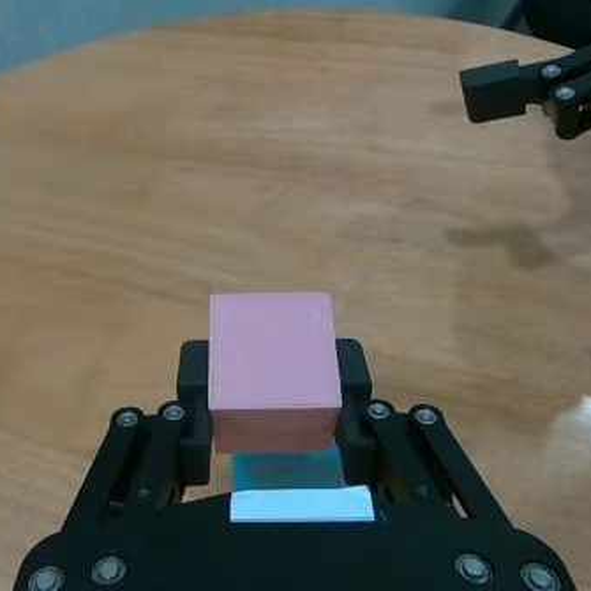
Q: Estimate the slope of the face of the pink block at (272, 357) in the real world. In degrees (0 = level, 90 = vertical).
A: 10°.
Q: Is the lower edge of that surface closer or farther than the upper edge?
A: Closer.
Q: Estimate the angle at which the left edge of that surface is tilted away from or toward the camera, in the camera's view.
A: 3° toward the camera.
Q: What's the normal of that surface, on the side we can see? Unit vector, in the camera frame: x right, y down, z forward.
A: [0.07, -0.53, -0.85]
